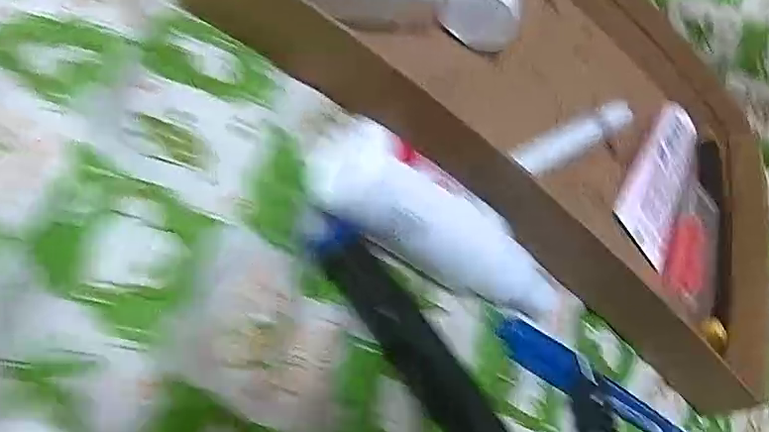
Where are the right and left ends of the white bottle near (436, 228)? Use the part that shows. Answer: (554, 309) and (314, 153)
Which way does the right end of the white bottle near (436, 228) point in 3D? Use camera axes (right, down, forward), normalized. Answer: [0.74, 0.44, 0.50]
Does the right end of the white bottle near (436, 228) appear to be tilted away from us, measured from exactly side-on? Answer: yes
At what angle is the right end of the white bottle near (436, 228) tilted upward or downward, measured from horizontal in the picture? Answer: 33° downward
